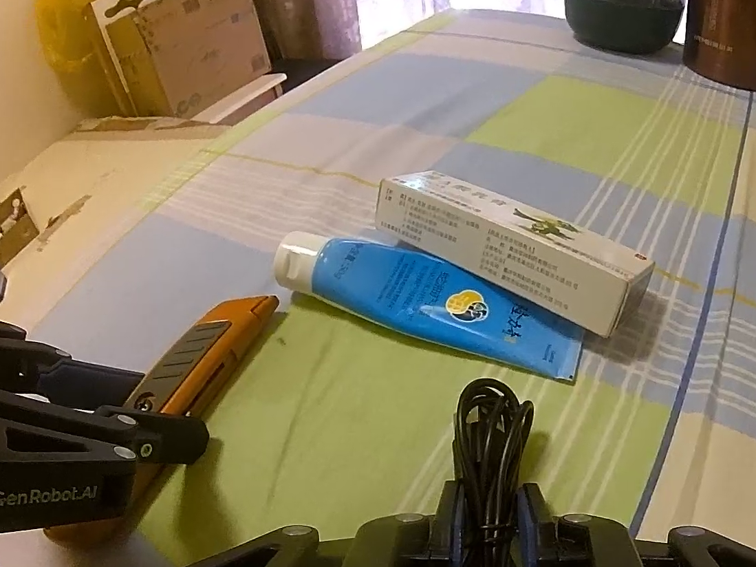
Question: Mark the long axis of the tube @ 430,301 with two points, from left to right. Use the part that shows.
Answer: 277,250 and 582,355

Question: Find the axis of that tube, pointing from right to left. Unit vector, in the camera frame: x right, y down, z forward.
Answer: (-0.91, -0.31, 0.27)

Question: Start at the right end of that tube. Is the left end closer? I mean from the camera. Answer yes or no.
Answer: no

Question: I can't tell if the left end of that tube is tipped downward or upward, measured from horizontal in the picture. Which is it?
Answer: up

